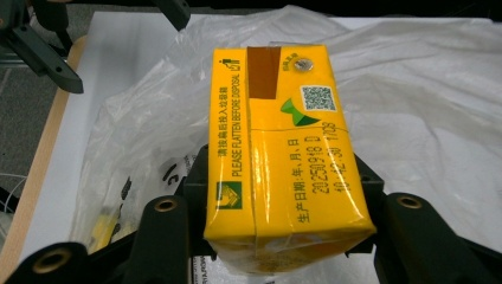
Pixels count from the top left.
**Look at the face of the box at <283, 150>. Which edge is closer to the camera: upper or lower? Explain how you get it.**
Normal (right, down, forward): (-0.04, -0.48, -0.88)
Result: lower

